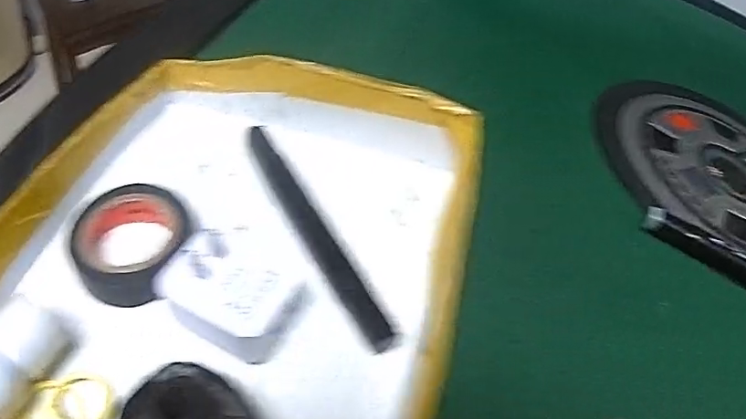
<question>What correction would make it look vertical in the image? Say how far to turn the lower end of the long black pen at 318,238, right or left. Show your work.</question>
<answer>Ends: lower 389,347; upper 249,128
Result: Turn it left by 33°.</answer>
